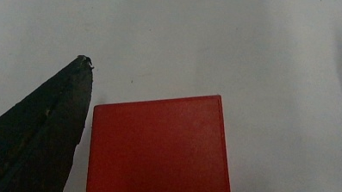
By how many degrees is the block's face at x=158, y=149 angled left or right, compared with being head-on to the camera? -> left by 11 degrees
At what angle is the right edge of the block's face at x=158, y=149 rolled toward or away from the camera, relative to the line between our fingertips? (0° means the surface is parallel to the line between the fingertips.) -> toward by 5 degrees
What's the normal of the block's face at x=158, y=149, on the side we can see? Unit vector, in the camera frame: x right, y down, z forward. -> [-0.17, -0.22, -0.96]
